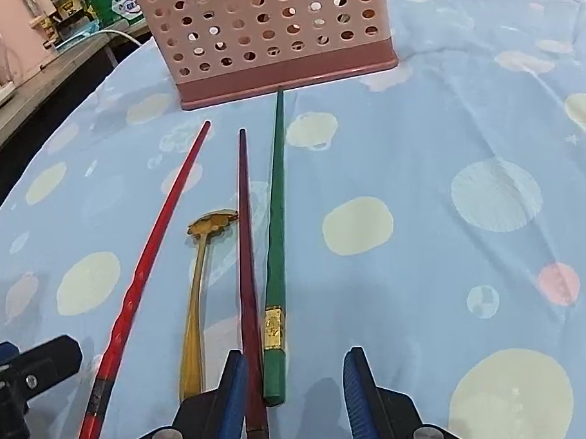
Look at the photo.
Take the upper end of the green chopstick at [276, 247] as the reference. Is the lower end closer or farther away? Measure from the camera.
Closer
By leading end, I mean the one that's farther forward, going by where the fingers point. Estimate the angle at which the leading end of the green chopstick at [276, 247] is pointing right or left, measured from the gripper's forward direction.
Left by 1 degree
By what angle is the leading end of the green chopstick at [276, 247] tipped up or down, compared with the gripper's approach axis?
Up by 35 degrees
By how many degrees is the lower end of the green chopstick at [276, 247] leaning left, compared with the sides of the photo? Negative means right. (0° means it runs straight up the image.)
1
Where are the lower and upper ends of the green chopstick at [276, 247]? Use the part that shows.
[274, 405] and [280, 89]
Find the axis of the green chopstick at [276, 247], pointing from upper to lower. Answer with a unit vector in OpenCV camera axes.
[0.01, 0.68, -0.73]
